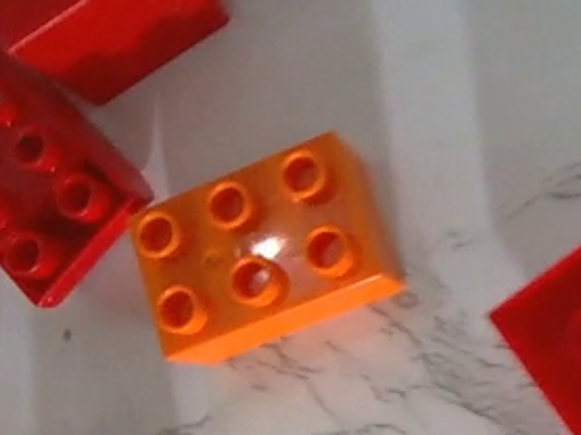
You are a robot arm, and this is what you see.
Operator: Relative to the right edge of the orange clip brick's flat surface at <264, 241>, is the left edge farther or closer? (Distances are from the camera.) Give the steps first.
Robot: Normal (right, down, forward): (-0.37, -0.22, -0.90)
Result: Farther
